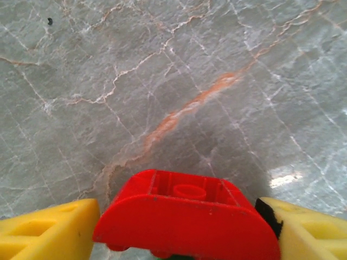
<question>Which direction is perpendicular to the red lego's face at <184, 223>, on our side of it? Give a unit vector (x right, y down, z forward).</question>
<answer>(-0.01, 0.04, -1.00)</answer>
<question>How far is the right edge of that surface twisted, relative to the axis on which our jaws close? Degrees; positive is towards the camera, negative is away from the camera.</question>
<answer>0</answer>
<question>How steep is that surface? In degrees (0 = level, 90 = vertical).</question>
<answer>1°.</answer>
